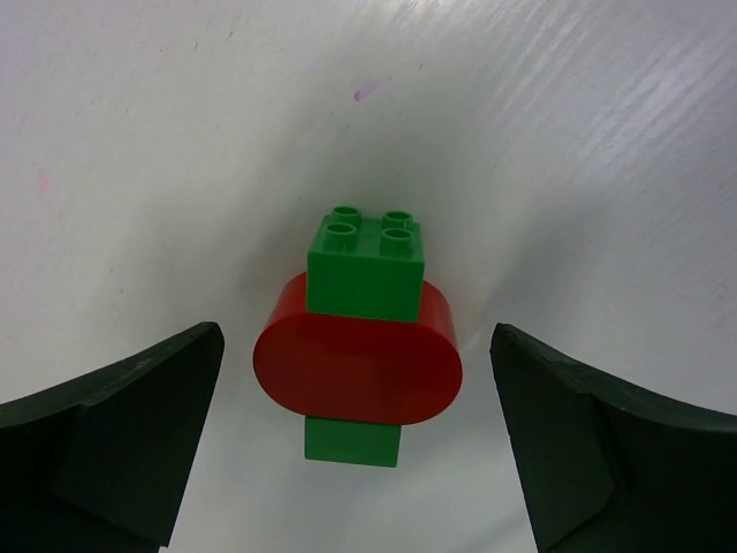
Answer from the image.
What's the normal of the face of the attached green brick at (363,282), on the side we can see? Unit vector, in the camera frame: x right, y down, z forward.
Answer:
[-0.08, 0.42, -0.90]
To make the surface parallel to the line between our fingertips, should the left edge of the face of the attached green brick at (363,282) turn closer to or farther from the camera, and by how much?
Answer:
Turn it closer to the camera by 4 degrees
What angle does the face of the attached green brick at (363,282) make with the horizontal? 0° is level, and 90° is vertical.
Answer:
1 degree
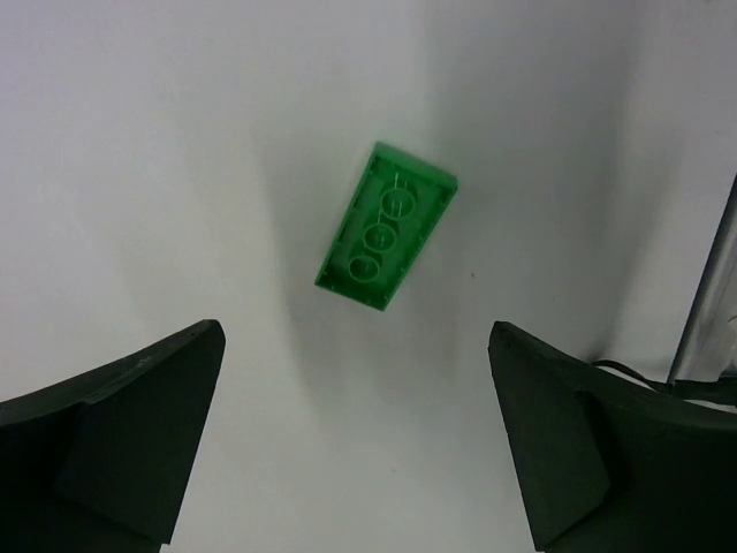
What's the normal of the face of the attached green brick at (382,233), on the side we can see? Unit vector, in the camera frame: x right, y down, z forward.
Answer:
[-0.18, 0.46, -0.87]
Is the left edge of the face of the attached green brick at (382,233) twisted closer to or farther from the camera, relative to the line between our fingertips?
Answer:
Farther
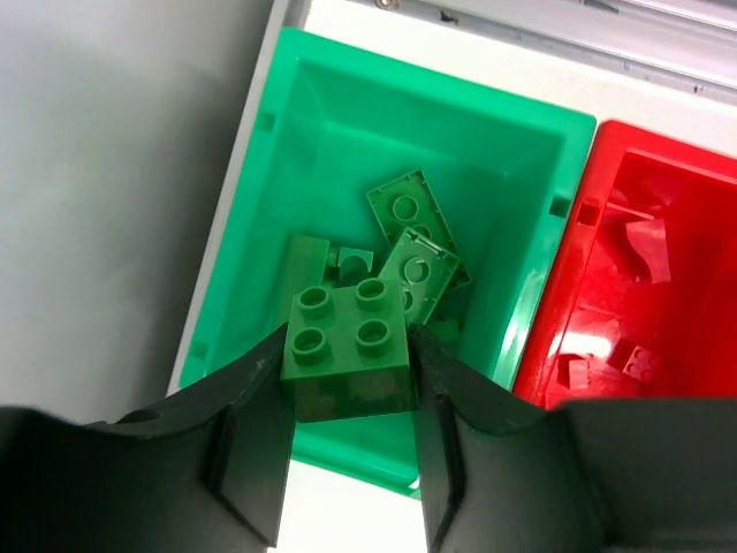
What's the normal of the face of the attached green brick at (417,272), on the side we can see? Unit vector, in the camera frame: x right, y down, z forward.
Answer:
[0.06, -0.07, -1.00]
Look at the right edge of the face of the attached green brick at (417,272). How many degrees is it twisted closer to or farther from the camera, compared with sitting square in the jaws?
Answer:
Farther by 4 degrees
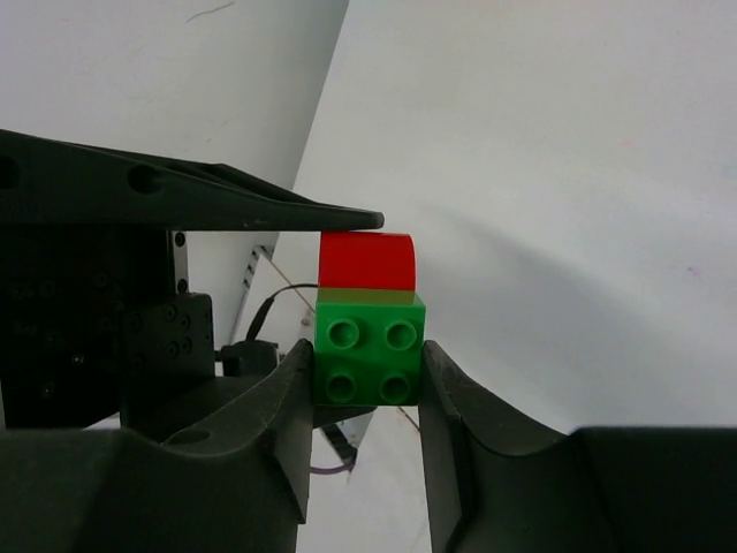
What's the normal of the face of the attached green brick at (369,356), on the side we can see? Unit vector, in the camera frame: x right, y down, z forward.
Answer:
[0.02, 0.07, -1.00]
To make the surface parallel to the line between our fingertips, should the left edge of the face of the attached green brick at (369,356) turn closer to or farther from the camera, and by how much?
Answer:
Turn it farther from the camera by 2 degrees
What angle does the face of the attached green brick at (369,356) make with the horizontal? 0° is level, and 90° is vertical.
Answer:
54 degrees
